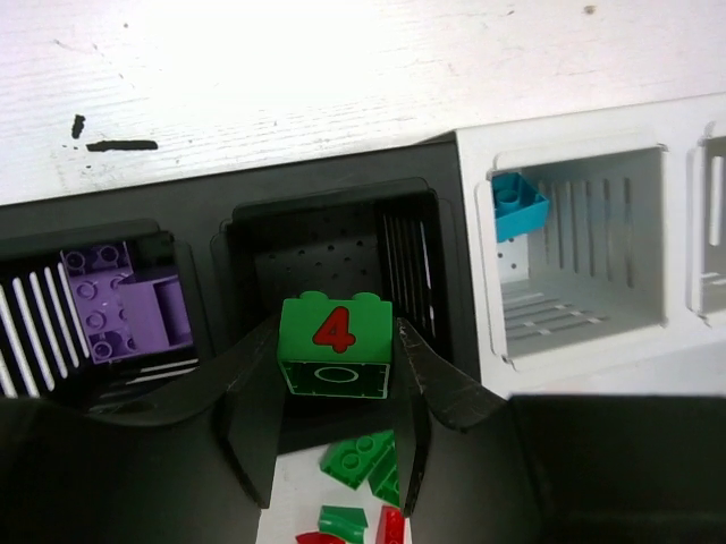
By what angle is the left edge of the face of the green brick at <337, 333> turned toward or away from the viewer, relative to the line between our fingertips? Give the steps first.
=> Normal (right, down, forward): (-0.07, -0.46, -0.88)
Line between the fingertips: (1.00, 0.00, 0.01)
Result: away by 5°
